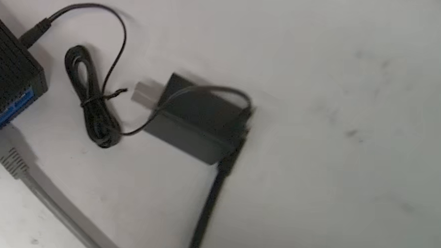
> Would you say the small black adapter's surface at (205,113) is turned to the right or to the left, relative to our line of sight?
Right
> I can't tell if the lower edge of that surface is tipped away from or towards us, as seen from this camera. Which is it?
Towards
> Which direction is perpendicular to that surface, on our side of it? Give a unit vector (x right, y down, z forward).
[0.40, -0.33, -0.85]
